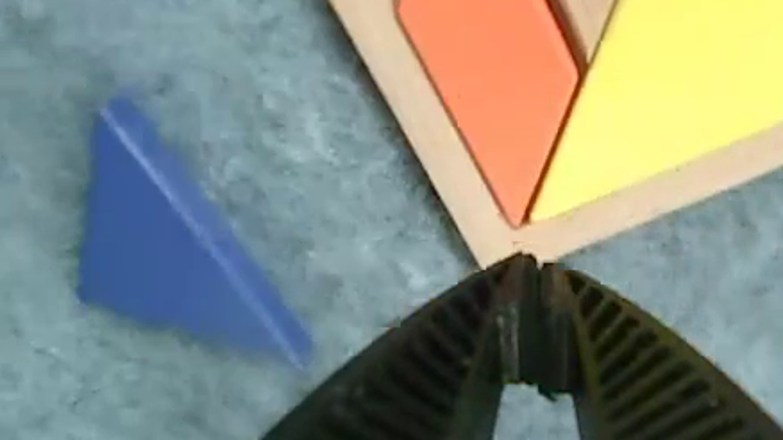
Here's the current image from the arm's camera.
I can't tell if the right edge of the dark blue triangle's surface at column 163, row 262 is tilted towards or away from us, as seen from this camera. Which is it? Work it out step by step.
Normal (right, down, forward): [-0.19, 0.44, -0.88]
Result: towards
